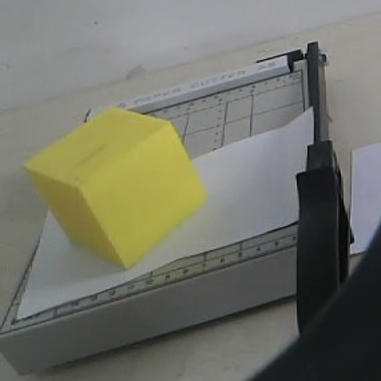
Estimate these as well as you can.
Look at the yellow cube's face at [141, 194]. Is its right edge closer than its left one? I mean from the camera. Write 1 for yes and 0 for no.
0

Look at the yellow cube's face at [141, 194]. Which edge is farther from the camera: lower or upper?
Lower.

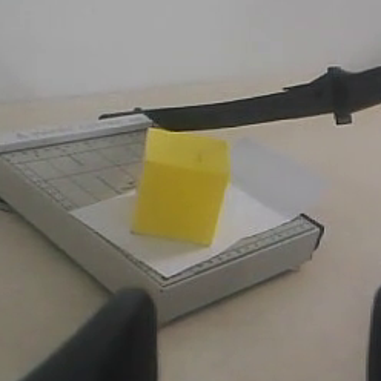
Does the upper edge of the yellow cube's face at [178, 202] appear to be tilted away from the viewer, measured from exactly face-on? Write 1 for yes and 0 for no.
0

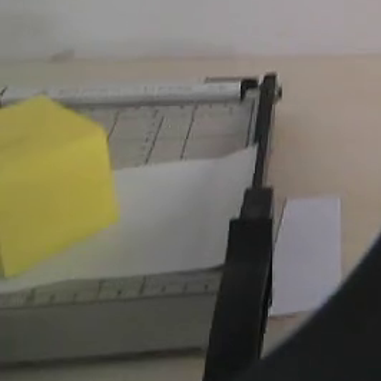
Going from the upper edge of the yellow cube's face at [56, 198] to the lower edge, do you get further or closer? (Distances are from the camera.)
Further.

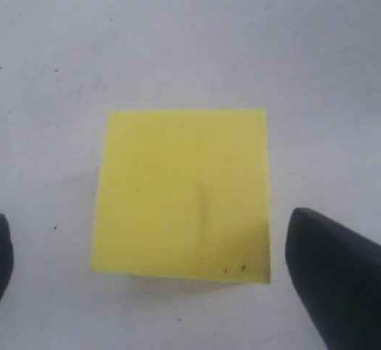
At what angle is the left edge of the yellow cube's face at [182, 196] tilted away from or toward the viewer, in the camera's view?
5° away.

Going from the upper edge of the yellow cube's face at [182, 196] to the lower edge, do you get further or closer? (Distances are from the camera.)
Closer.

